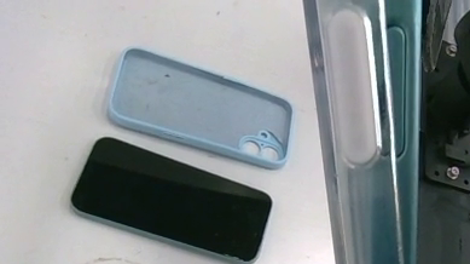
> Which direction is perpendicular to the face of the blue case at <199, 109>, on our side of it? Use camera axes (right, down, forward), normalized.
(0.21, -0.51, -0.84)
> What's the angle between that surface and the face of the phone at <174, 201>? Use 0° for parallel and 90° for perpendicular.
1 deg
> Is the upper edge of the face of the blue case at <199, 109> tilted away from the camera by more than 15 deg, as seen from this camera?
yes
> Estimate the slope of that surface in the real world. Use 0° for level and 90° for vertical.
2 deg
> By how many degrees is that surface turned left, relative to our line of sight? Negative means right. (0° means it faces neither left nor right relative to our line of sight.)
-10
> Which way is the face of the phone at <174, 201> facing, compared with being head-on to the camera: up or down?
up
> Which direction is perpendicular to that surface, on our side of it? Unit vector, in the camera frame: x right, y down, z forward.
(0.19, -0.50, -0.85)
